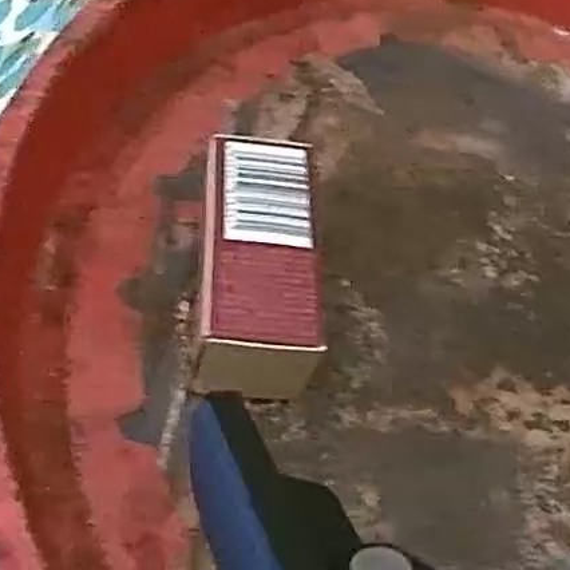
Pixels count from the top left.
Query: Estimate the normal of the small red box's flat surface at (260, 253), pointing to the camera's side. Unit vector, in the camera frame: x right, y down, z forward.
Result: [0.22, -0.52, -0.83]
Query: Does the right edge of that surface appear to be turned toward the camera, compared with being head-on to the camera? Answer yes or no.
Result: No
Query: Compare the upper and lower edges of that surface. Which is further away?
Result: The upper edge
